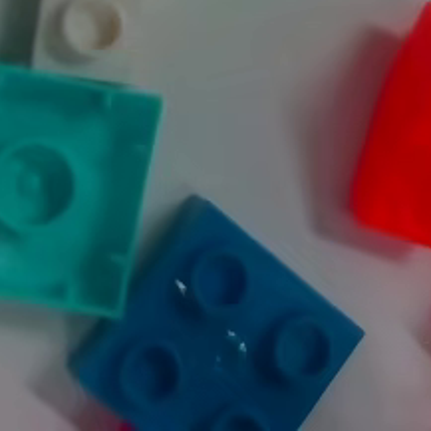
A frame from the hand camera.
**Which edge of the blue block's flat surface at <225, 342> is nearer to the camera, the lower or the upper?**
The upper edge

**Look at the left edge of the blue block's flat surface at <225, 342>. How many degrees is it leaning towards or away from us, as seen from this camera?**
Towards us by 12 degrees

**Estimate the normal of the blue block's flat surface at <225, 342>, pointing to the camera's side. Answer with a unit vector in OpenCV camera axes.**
(0.20, 0.08, -0.98)

